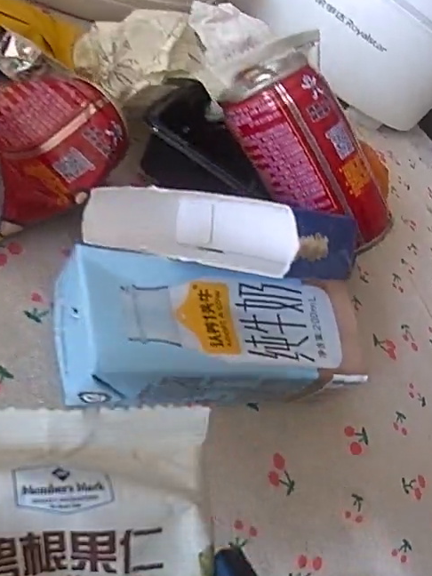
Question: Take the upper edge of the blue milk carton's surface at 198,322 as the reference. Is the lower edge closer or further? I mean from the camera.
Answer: Closer.

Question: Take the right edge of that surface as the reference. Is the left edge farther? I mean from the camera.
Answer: No.

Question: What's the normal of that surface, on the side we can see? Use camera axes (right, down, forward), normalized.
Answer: (0.49, -0.46, -0.74)

